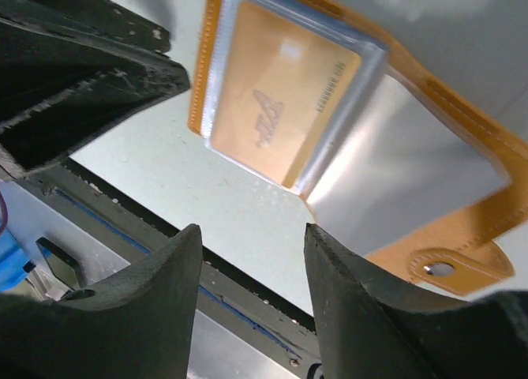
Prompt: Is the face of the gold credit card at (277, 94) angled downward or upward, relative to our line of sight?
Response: downward

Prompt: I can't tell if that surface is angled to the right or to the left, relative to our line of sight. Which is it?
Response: to the left

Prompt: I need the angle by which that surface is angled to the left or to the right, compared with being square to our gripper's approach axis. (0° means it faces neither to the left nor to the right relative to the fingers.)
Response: to the left by 27 degrees

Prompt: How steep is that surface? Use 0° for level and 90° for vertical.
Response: 1 degree

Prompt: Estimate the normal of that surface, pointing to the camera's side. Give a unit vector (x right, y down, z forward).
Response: [-0.44, 0.63, -0.64]

